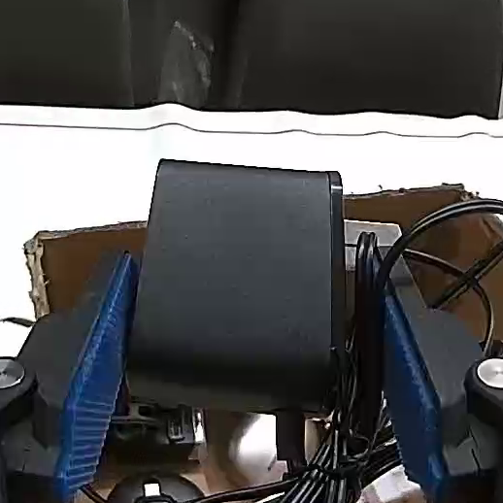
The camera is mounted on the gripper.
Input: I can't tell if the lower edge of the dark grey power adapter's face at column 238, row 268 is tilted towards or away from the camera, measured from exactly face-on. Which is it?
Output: Towards the camera.
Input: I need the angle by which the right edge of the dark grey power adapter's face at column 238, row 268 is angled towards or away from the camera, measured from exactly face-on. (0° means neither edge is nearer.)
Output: Towards the camera by 1°.
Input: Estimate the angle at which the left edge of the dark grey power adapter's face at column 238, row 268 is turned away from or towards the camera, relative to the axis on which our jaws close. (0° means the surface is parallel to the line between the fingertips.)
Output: Away from the camera by 1°.
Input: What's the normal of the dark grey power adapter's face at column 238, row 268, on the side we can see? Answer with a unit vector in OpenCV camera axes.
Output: (0.00, -0.47, -0.88)
